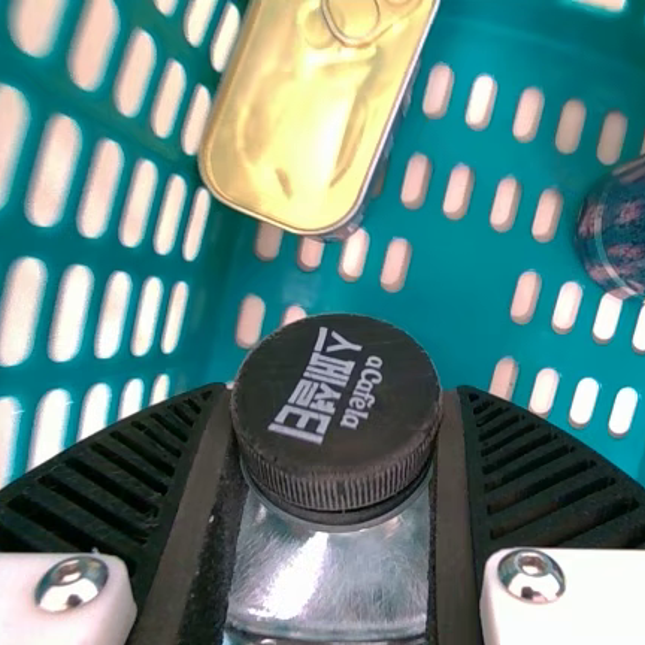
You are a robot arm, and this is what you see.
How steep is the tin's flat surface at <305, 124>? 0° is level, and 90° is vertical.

3°

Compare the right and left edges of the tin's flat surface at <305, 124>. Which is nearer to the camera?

right

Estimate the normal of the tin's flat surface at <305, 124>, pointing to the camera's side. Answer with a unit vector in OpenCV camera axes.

[-0.12, 0.01, -0.99]

